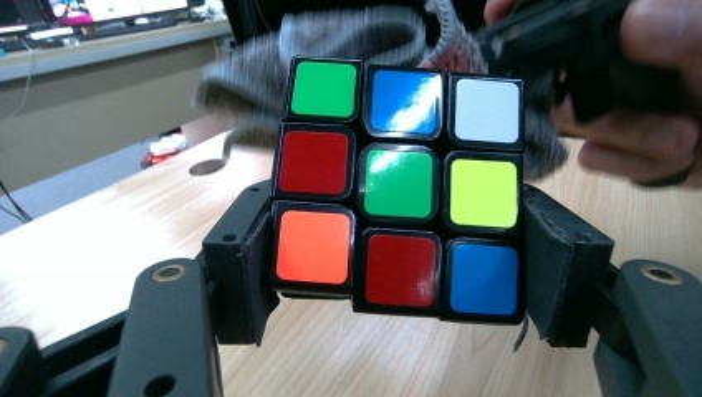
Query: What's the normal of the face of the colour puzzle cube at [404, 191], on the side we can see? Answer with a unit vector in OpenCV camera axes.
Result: x=-0.01, y=-0.17, z=-0.99
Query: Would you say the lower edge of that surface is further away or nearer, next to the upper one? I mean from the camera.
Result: nearer
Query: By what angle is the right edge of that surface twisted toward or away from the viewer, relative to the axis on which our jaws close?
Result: toward by 1 deg
